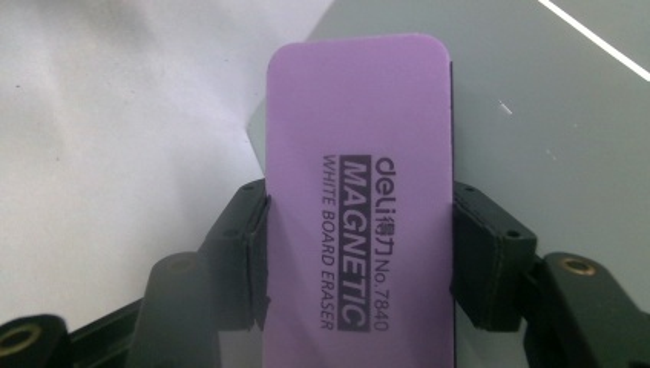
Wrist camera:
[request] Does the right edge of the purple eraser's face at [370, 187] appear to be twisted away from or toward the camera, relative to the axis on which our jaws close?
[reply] Toward the camera
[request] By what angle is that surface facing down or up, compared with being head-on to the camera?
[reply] Up by 4°
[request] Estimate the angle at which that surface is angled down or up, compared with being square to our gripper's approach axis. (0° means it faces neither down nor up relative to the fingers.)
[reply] Up by 22°
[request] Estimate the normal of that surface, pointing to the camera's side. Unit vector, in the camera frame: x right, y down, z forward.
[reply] (-0.14, -0.07, -0.99)
